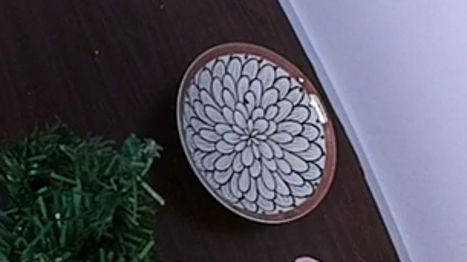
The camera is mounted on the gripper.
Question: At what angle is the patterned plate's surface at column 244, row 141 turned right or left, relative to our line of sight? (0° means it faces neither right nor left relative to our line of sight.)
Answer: Right by 34 degrees

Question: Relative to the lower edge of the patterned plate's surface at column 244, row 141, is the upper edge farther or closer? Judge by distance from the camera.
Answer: Farther

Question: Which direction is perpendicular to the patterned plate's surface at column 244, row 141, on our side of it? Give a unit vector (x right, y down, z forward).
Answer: [0.51, -0.35, -0.79]

